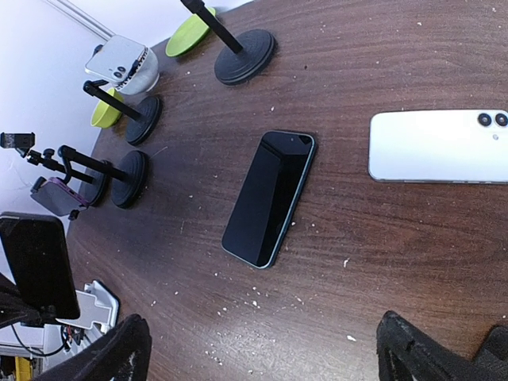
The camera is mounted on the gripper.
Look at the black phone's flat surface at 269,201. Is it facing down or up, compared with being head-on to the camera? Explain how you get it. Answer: Normal (right, down, forward): x=-0.56, y=-0.29, z=-0.78
Result: Up
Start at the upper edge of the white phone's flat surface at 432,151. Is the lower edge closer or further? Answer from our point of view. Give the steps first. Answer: Normal (right, down, forward): x=-0.55, y=-0.30, z=-0.78
Result: Closer
